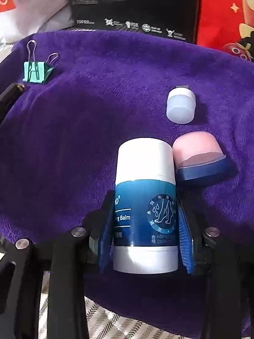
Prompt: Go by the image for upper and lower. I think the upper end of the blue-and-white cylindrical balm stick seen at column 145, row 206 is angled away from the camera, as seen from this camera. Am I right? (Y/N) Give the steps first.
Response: Ends: upper column 144, row 137; lower column 147, row 273
Axis, lower to upper (right, down, forward): (0.02, -0.93, 0.38)
Result: Y

